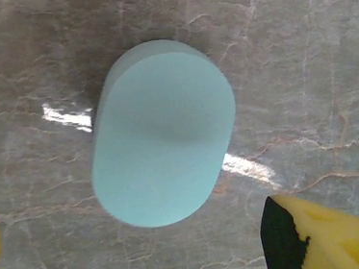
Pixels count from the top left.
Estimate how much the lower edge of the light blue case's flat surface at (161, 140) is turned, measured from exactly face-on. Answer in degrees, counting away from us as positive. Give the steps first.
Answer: Normal (right, down, forward): (0.21, 0.42, -0.88)
Result: 26
